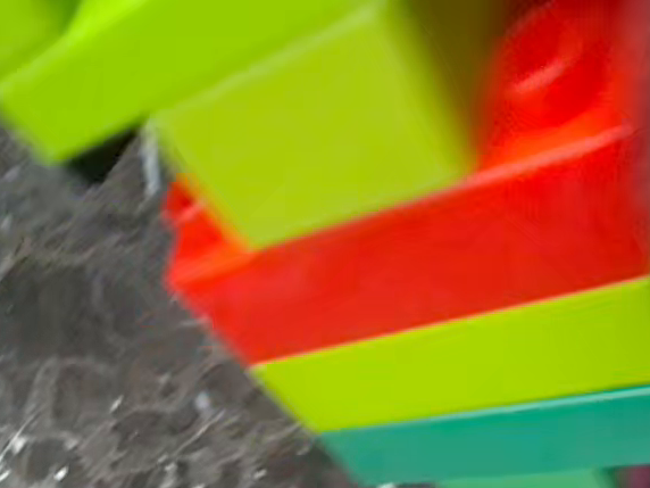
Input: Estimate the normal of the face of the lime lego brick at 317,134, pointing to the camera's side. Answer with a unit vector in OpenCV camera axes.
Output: x=-0.21, y=0.74, z=-0.64
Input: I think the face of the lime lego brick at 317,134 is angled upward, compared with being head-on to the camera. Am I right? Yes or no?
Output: No
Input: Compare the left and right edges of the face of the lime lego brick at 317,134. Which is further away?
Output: Left
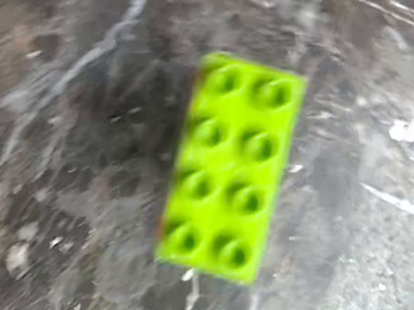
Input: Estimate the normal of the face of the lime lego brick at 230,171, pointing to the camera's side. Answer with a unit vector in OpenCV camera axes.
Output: x=0.09, y=-0.02, z=-1.00
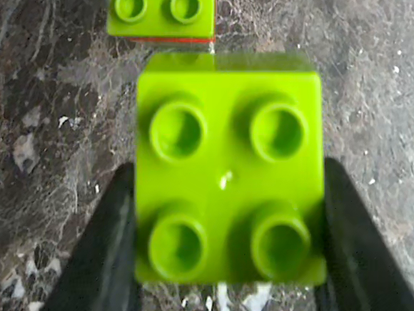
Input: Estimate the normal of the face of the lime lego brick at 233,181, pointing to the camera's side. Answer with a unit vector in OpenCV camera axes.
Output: x=-0.02, y=0.23, z=-0.97
